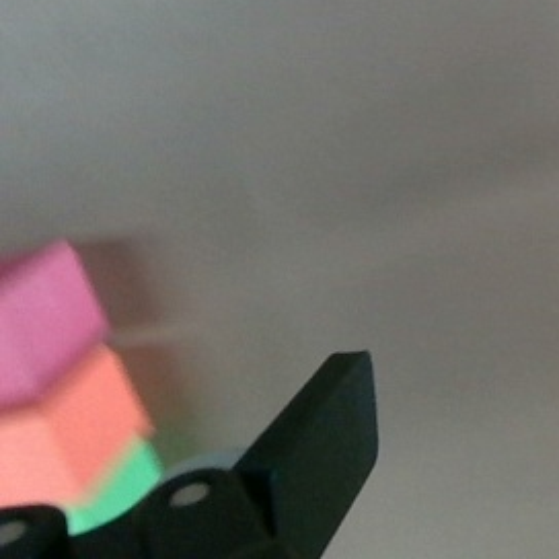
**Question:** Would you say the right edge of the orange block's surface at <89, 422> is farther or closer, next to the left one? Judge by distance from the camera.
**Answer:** Farther.

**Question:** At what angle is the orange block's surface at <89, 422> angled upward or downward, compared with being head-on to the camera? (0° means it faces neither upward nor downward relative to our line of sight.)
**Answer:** 2° upward.

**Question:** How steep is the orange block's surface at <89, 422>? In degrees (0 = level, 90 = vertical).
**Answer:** 89°.

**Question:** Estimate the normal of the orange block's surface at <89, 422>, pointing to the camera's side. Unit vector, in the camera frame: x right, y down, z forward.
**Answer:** (0.88, -0.08, -0.47)

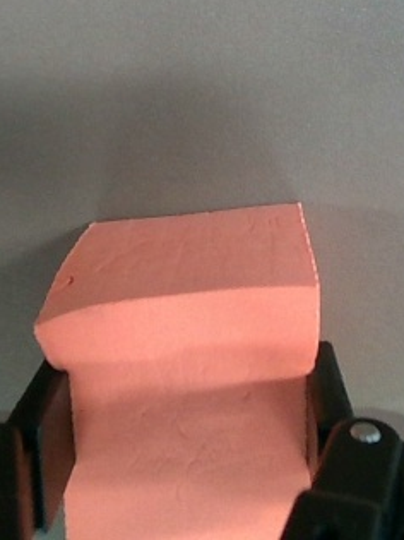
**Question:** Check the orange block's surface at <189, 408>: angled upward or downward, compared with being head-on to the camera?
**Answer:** Downward.

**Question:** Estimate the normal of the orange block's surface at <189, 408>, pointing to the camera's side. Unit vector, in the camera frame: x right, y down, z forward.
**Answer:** (-0.03, 0.30, -0.95)

